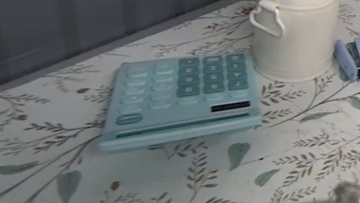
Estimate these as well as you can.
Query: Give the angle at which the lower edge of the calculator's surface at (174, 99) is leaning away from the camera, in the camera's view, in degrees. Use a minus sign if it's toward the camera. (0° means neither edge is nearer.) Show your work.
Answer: Normal (right, down, forward): (-0.08, -0.81, -0.58)
Result: -55
